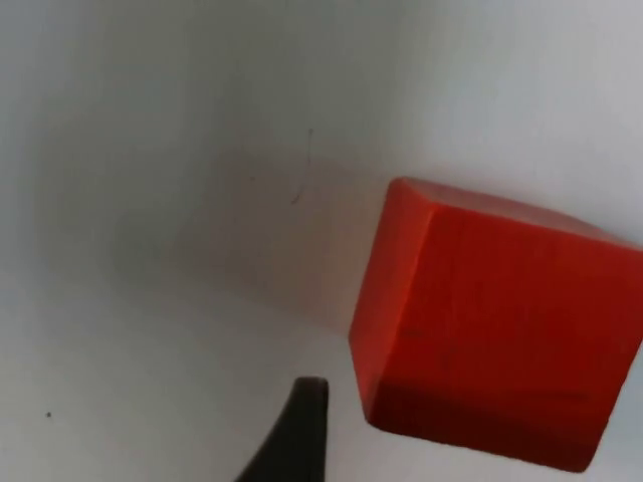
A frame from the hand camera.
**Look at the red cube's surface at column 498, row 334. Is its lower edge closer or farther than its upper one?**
Farther.

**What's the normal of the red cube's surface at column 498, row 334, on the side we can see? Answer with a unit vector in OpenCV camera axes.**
x=-0.04, y=0.20, z=-0.98

